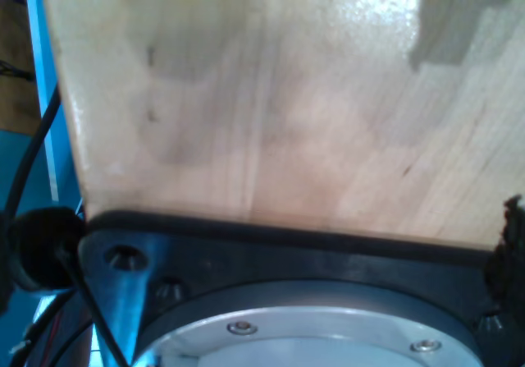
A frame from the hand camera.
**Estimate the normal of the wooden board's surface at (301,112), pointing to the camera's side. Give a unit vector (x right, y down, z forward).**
x=-0.02, y=0.69, z=-0.72

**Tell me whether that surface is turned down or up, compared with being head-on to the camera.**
Down.

